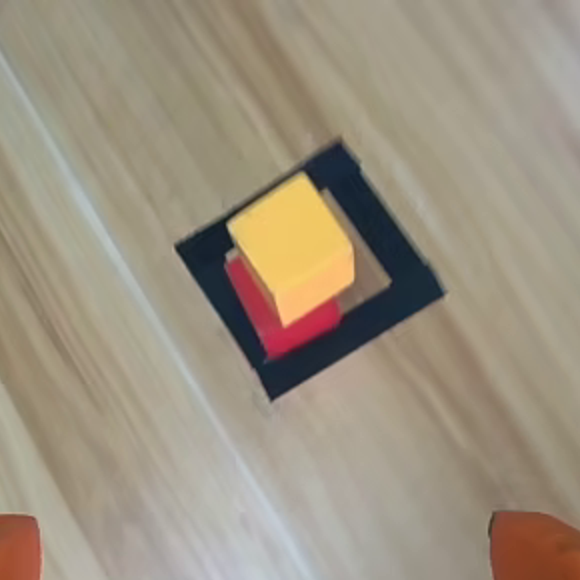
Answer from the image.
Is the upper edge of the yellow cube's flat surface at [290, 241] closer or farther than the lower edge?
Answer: Farther
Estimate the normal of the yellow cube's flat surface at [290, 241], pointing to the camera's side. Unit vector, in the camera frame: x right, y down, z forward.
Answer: (-0.15, -0.36, -0.92)
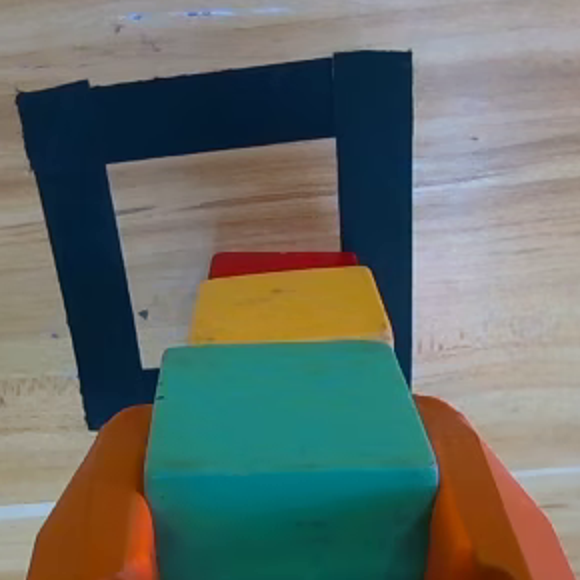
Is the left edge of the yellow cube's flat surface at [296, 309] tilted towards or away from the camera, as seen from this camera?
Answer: Away
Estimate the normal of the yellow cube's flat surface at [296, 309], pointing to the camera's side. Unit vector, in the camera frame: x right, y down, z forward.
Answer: (-0.09, -0.90, -0.43)
